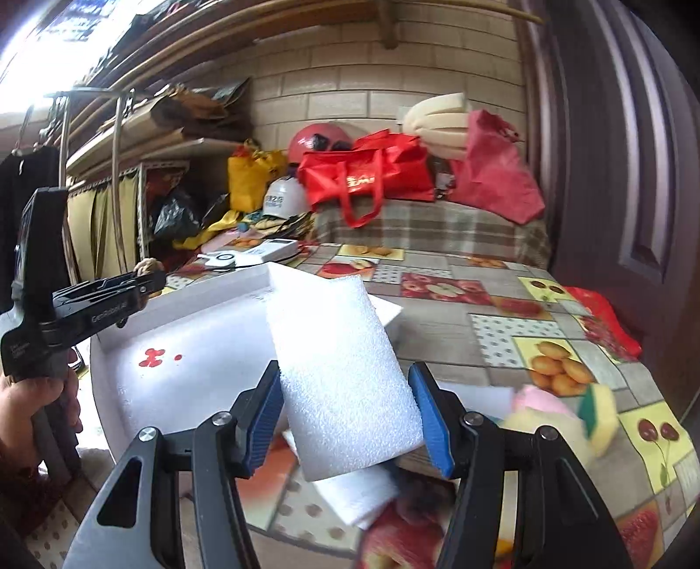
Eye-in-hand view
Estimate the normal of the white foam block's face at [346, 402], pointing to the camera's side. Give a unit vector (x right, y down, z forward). [-0.06, -0.50, -0.87]
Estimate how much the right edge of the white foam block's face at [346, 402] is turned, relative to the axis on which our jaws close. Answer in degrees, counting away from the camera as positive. -4
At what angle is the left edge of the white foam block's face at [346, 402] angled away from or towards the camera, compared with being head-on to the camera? 4° away from the camera.
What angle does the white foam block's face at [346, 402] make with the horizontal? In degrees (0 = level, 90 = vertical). 38°.
